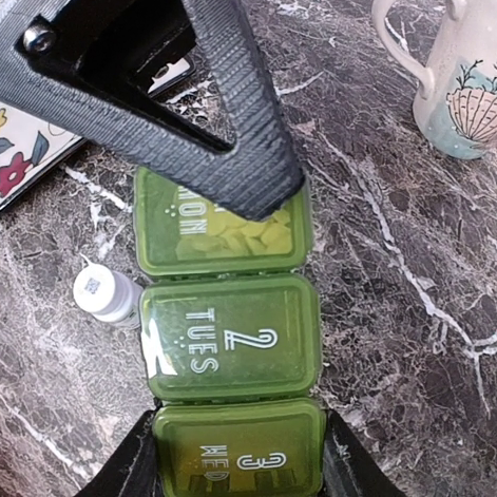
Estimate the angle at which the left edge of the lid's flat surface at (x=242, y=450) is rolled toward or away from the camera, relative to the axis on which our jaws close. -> 1 degree toward the camera
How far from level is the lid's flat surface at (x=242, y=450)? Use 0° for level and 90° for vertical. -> 11 degrees
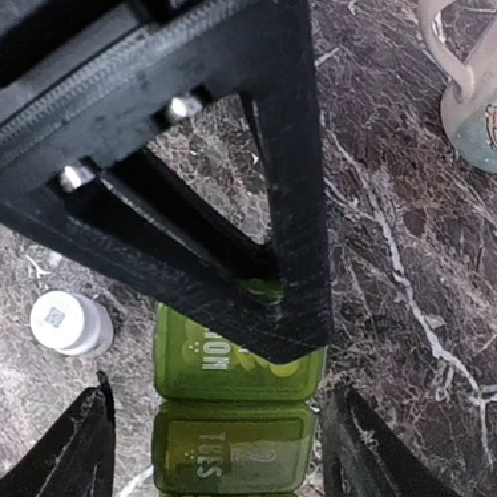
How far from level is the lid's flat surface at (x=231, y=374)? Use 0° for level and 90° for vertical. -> 21 degrees
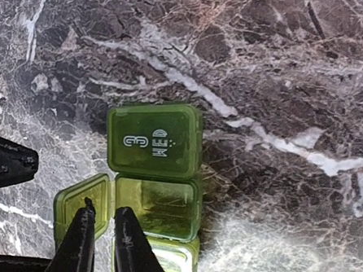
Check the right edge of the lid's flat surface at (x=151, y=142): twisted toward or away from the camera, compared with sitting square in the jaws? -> toward the camera
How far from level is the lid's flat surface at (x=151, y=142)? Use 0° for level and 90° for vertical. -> 2 degrees
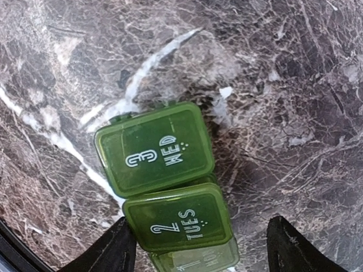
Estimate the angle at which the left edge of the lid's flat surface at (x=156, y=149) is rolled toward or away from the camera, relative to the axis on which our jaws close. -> 7 degrees toward the camera
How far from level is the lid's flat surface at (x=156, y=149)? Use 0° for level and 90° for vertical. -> 4 degrees
